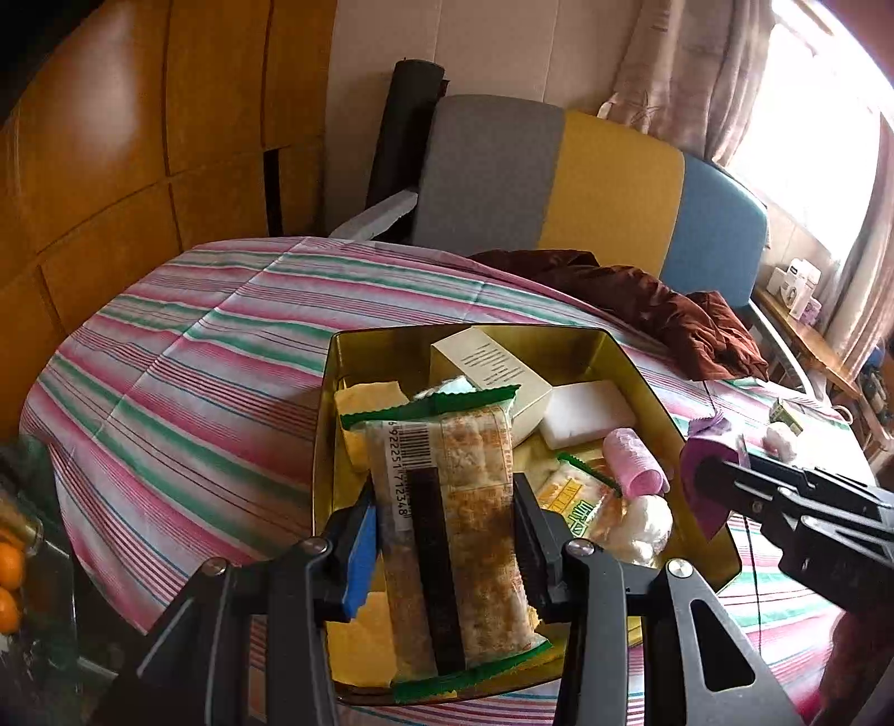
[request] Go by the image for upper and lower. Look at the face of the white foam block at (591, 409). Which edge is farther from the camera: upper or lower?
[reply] The upper edge
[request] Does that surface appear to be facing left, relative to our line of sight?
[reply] No
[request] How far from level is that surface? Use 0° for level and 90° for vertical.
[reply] 3 degrees
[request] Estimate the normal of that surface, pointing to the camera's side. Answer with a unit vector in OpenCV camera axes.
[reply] (0.10, -0.71, -0.69)
